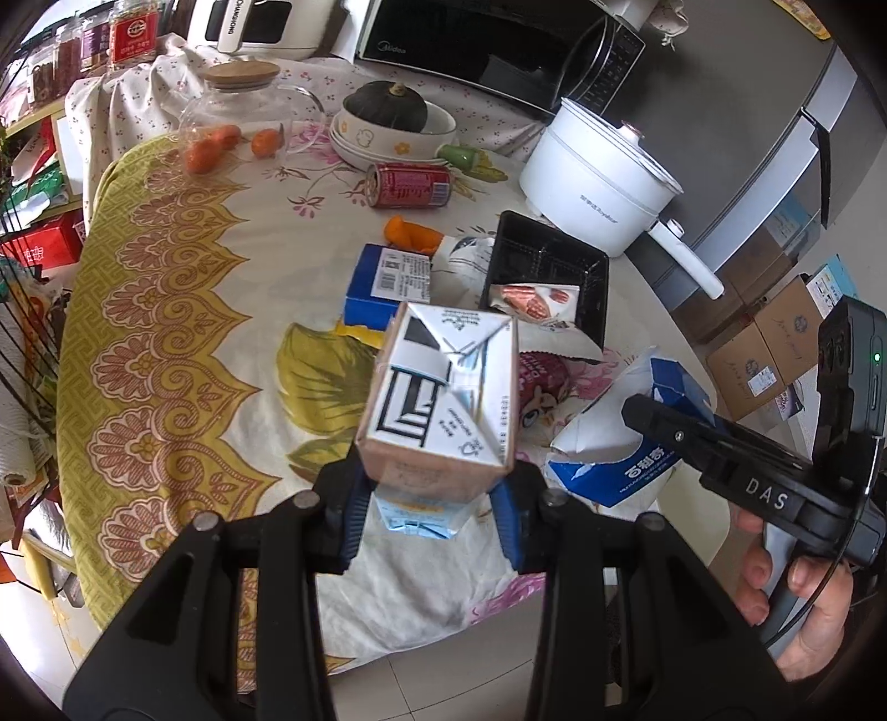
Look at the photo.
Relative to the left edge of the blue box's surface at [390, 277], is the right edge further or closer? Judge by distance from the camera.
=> further
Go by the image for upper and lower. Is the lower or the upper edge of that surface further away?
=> upper
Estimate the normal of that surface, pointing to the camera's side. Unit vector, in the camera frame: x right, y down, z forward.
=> (0.24, -0.72, -0.65)
